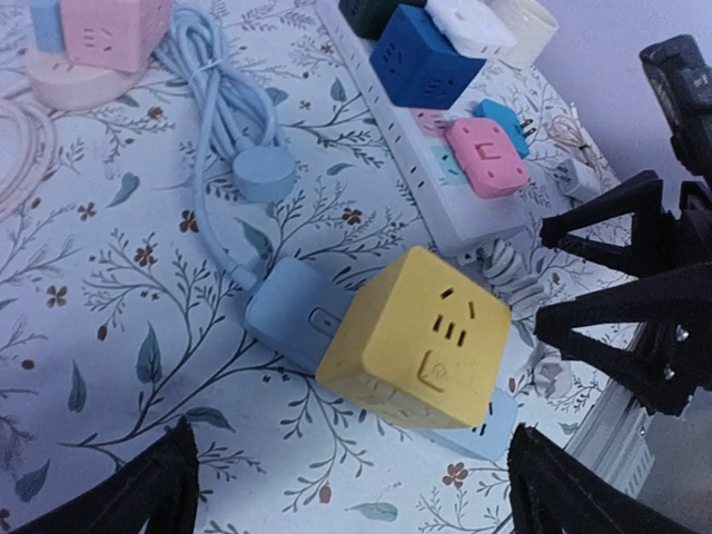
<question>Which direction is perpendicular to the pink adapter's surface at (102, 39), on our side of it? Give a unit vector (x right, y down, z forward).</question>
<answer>(-0.06, 0.91, -0.41)</answer>
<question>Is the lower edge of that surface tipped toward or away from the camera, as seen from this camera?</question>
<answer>away</answer>
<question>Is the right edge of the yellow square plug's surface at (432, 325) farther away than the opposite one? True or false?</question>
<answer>true</answer>
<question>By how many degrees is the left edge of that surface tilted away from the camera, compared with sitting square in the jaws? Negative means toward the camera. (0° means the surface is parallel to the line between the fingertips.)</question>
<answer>-22</answer>
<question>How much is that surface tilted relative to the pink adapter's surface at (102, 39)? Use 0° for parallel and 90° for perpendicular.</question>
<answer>90°</answer>
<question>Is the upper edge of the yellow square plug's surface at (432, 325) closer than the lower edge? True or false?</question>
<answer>false</answer>
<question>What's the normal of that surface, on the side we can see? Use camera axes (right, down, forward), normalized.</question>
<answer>(0.37, -0.36, -0.86)</answer>
